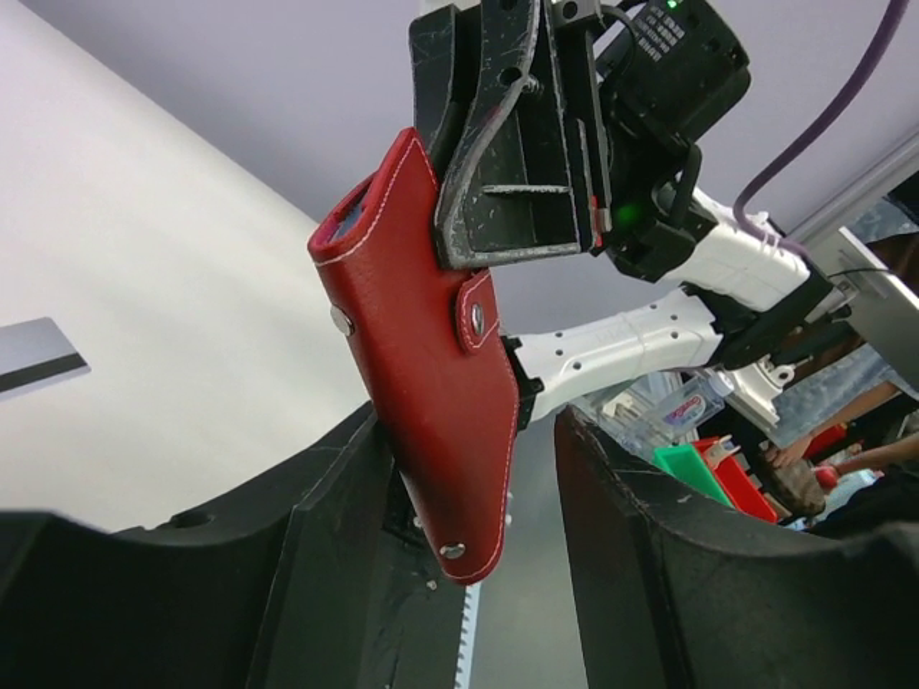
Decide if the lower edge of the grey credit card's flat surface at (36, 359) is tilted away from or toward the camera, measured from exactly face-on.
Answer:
Toward
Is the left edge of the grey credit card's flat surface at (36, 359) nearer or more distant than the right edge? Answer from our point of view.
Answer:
Nearer
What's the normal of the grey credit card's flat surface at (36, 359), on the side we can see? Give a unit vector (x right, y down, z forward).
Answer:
[0.61, -0.60, -0.51]
